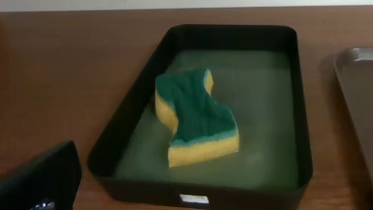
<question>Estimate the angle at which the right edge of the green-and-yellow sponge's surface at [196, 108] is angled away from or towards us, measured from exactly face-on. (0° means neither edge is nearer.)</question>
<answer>9° towards us.</answer>
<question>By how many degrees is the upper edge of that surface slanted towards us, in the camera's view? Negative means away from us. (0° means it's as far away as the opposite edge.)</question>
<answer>-46</answer>
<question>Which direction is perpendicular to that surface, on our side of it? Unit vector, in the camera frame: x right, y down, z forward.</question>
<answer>[-0.12, -0.73, -0.68]</answer>
